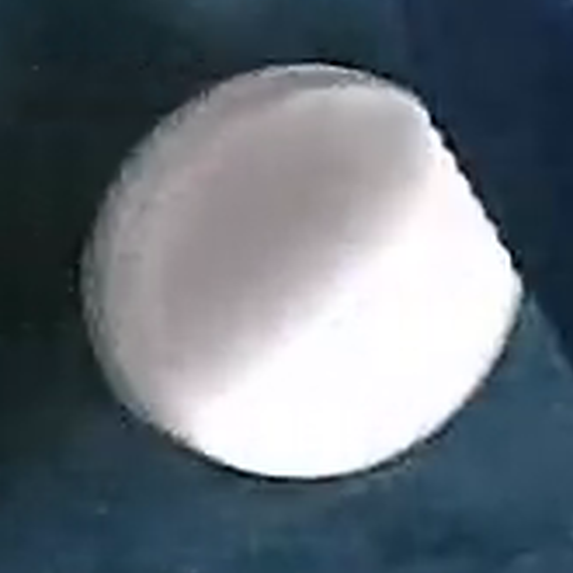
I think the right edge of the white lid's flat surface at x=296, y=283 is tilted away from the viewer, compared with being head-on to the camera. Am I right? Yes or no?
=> yes
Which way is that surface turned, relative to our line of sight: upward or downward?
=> down
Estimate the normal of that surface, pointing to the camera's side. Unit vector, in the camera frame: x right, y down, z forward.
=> (0.41, 0.23, -0.89)
